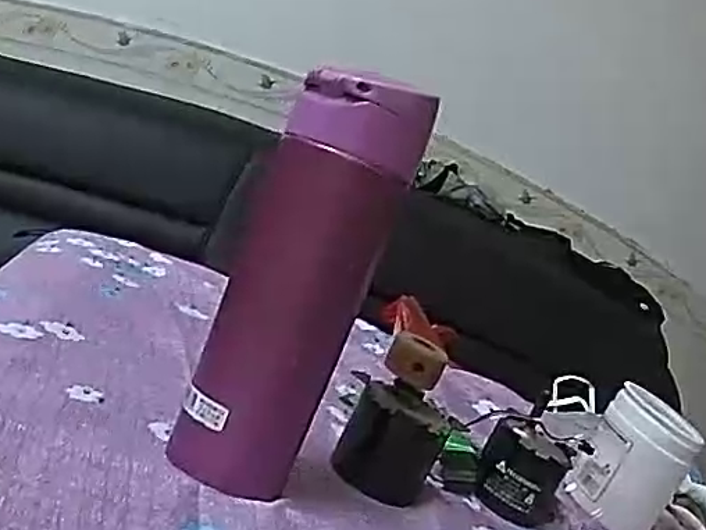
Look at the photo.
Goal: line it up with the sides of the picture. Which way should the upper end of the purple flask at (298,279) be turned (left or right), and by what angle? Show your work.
Ends: upper (373,70); lower (218,491)
Result: Turn it 20° left
